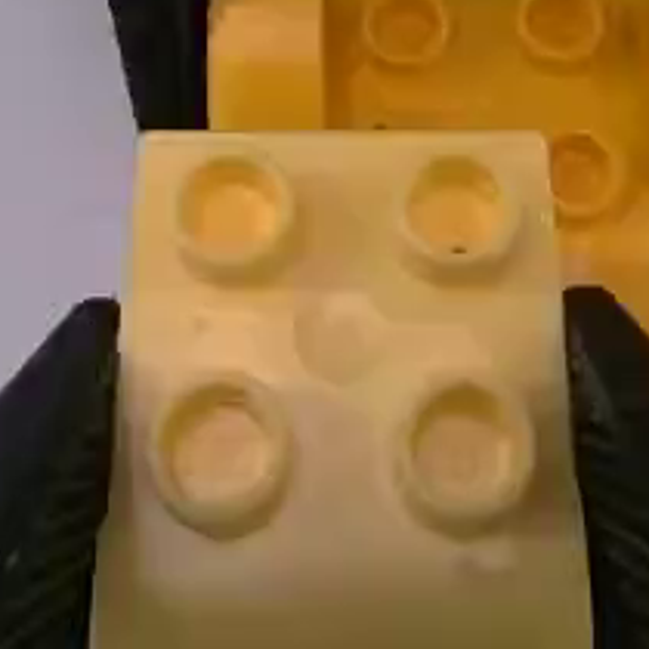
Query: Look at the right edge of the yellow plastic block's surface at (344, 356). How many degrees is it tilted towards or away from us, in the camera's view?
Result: 0 degrees
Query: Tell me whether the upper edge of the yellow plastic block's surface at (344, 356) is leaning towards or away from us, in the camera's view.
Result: away
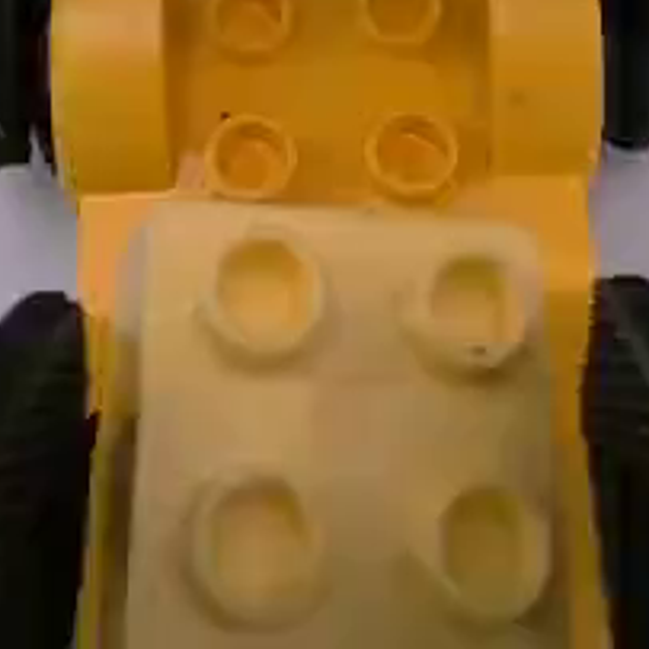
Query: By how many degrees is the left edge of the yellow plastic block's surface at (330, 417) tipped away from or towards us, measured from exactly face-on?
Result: towards by 2 degrees
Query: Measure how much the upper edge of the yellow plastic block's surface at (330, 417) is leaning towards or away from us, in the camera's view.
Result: away by 5 degrees
